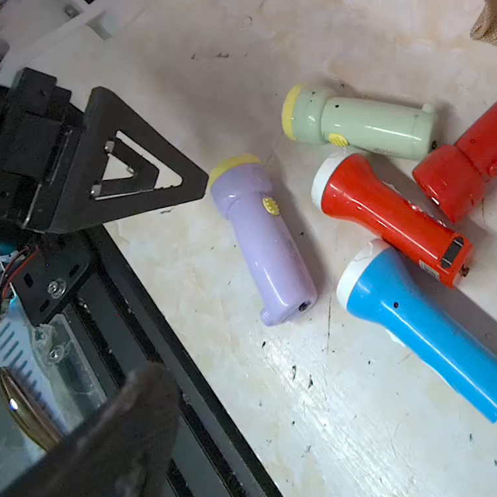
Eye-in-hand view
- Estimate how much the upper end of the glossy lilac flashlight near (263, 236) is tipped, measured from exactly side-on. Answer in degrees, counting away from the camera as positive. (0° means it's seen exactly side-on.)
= 24
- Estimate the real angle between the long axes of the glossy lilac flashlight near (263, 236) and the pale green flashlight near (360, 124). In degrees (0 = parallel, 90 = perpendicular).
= 42°
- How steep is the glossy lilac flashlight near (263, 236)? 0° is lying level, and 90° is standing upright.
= 5°
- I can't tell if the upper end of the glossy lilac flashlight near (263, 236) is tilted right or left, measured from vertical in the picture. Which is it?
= left
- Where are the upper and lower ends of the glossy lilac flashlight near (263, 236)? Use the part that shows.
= (227, 159) and (298, 313)
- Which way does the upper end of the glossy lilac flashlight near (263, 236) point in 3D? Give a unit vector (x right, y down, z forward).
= x=-0.40, y=-0.83, z=0.38
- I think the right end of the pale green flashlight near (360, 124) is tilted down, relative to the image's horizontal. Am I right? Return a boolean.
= true
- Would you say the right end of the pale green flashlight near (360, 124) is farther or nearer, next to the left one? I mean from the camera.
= nearer
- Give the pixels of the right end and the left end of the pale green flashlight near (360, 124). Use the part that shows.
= (437, 138) and (282, 110)
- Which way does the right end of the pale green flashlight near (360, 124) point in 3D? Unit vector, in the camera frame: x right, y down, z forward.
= x=0.83, y=0.26, z=-0.50
